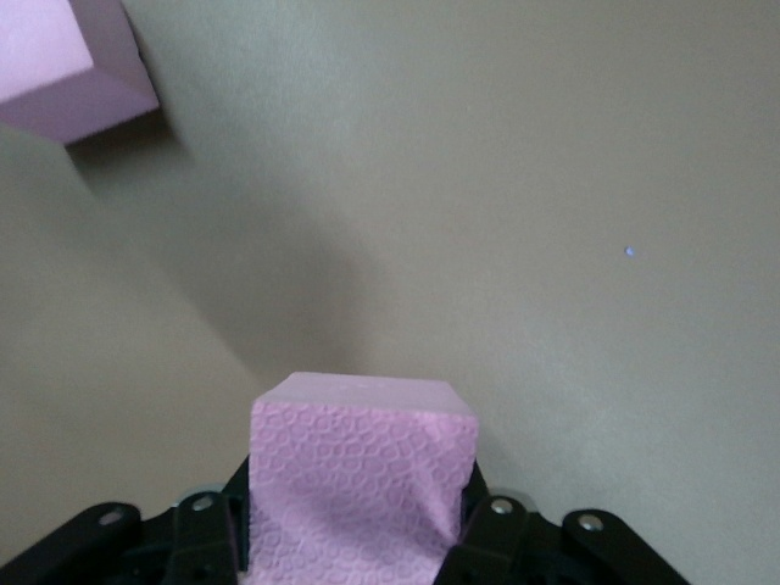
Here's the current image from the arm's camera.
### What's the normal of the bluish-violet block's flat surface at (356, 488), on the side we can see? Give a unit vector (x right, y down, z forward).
[0.04, -0.03, -1.00]

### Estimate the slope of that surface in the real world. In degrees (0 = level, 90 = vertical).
8 degrees

